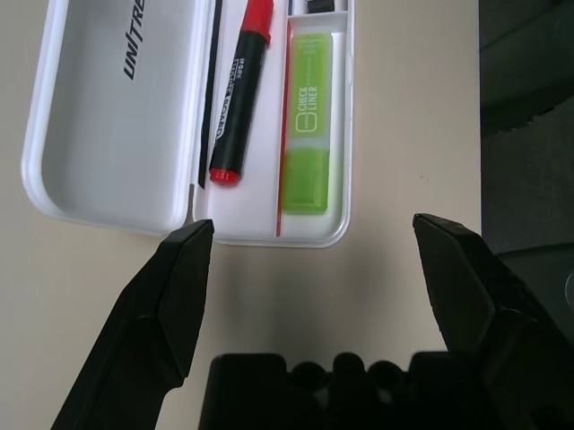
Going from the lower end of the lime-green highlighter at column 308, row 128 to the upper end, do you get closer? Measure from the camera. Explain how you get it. Ends: upper column 309, row 33; lower column 306, row 214
Axis, lower to upper (right, down, forward): [0.03, -0.99, 0.17]
Result: No
